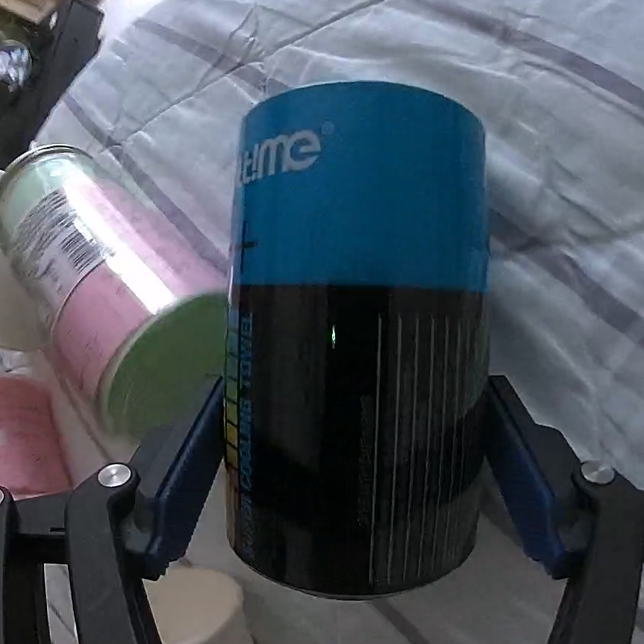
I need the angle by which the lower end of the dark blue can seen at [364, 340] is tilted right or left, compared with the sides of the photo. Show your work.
Ends: lower [362, 597]; upper [363, 81]
Result: 0 deg
